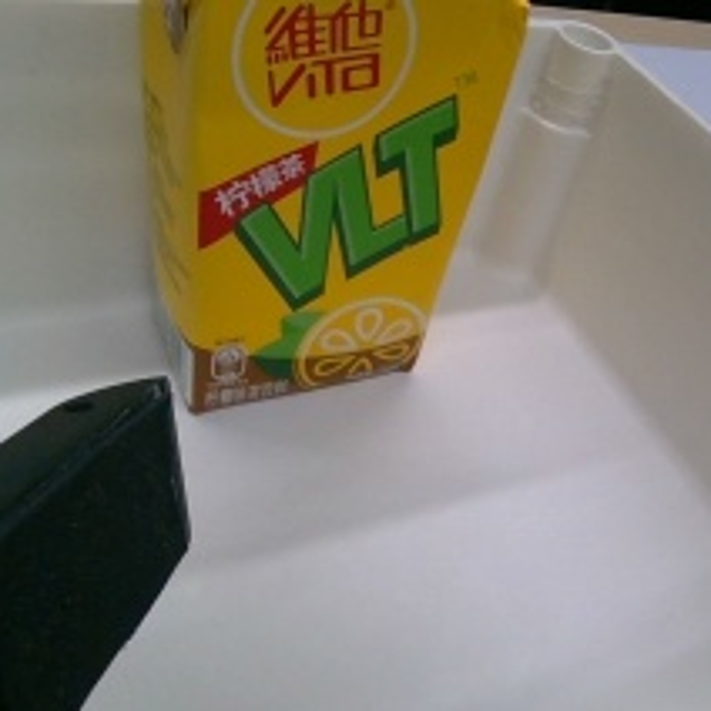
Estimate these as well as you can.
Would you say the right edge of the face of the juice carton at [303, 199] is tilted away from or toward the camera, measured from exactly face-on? Away from the camera.
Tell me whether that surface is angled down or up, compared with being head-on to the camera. Down.
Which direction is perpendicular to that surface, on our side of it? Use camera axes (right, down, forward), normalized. [0.35, 0.67, -0.65]
